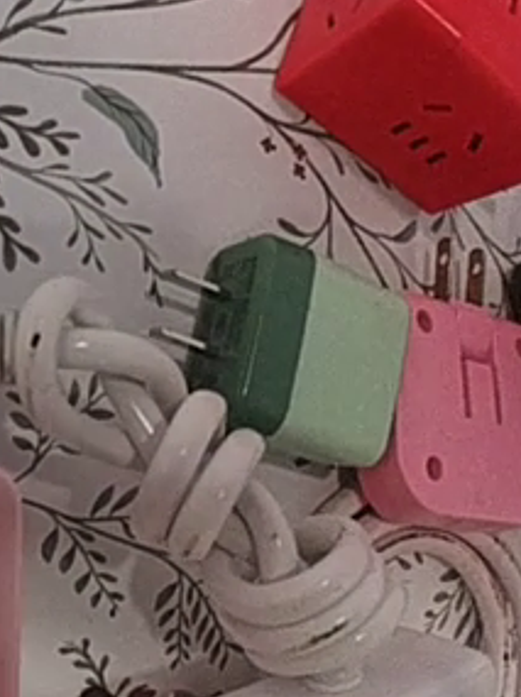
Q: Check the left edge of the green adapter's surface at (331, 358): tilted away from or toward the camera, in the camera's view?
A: Toward
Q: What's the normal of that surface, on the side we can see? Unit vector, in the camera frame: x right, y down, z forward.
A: x=0.54, y=-0.06, z=-0.84
